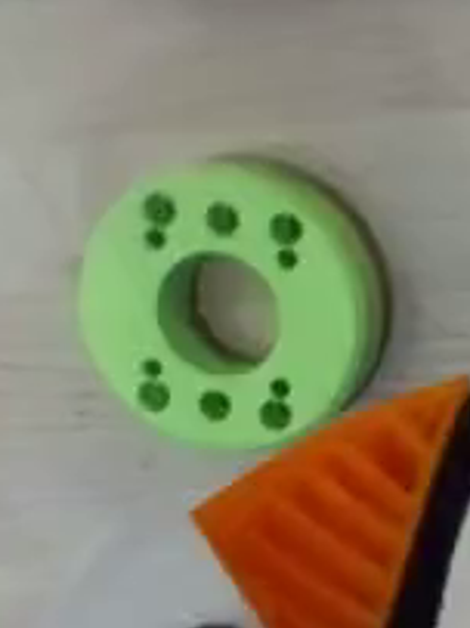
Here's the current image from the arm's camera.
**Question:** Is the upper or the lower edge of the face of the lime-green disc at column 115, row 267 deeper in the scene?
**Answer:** the lower edge

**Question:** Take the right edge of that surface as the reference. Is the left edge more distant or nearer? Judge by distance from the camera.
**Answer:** more distant

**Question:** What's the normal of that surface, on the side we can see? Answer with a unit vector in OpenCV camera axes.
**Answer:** [-0.44, 0.19, -0.88]

